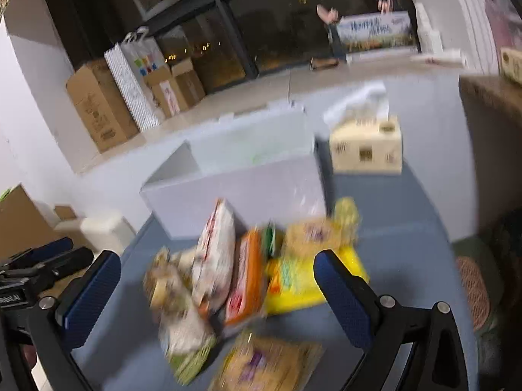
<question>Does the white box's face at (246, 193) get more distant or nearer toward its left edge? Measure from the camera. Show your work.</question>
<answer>Normal (right, down, forward): [-0.13, 0.60, -0.79]
Result: more distant</answer>
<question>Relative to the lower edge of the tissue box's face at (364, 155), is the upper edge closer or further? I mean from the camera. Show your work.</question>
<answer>Normal (right, down, forward): [-0.45, 0.62, -0.65]
Result: closer</answer>
